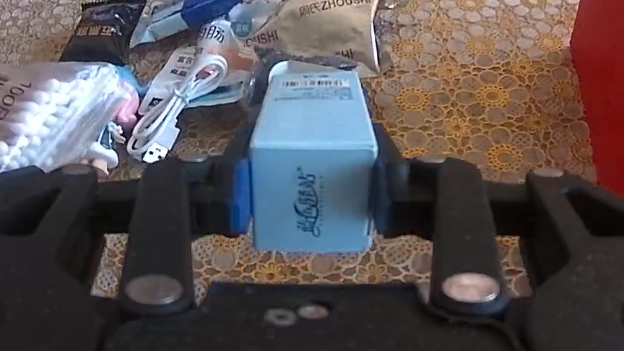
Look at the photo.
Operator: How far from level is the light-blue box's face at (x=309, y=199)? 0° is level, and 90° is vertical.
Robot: 58°
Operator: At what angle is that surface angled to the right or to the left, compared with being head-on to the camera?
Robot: Left by 1°
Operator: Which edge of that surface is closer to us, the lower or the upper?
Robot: Upper
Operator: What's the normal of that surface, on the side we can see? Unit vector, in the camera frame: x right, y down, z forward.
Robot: x=-0.01, y=0.39, z=-0.92
